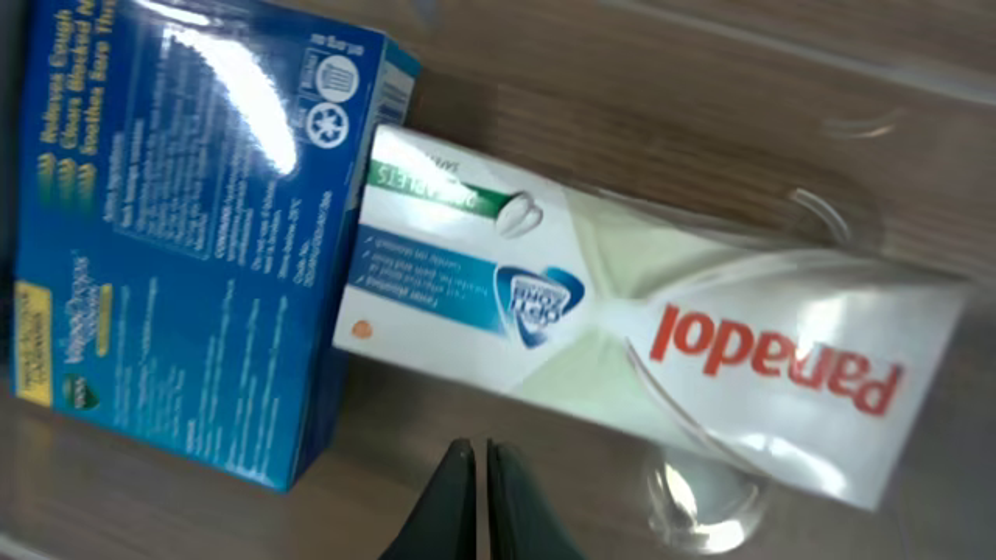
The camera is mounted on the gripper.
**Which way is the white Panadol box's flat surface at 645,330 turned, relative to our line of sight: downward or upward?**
Downward

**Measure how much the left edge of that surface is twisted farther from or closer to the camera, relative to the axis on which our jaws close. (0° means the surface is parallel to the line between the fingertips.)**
9 deg farther from the camera

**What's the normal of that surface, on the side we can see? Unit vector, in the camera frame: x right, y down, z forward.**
[-0.15, 0.20, -0.97]

